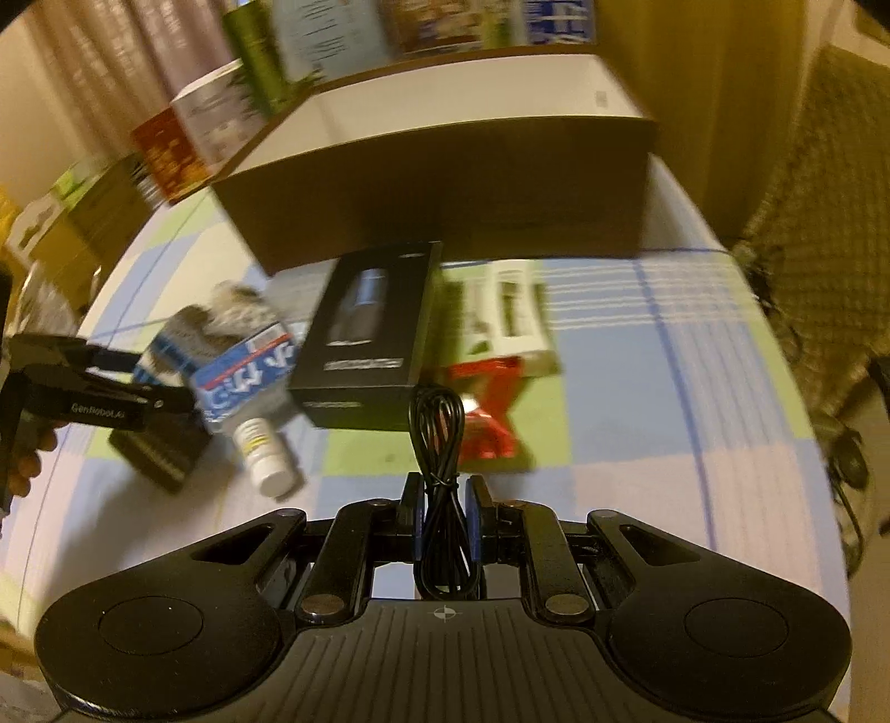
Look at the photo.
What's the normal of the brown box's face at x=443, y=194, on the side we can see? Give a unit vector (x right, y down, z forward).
[-0.13, 0.83, -0.54]
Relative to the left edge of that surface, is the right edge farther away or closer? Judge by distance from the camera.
closer
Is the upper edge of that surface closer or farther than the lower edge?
closer
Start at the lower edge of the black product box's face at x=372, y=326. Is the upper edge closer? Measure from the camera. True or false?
false
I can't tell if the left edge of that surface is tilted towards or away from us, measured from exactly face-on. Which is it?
away
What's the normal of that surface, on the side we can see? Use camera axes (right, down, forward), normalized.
[-0.19, -0.60, -0.78]
